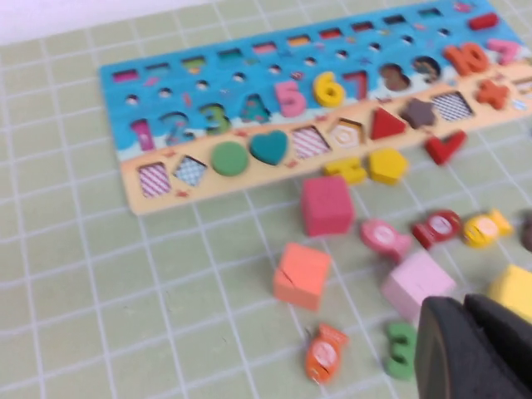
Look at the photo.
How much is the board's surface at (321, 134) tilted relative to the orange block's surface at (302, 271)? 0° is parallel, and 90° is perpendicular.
2 degrees

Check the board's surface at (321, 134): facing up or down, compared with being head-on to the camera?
Up

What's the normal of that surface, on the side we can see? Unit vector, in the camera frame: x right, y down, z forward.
x=0.03, y=-0.53, z=-0.85

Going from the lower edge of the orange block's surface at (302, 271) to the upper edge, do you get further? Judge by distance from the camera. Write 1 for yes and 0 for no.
1

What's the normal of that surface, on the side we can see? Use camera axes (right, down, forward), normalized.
x=0.00, y=-0.51, z=-0.86

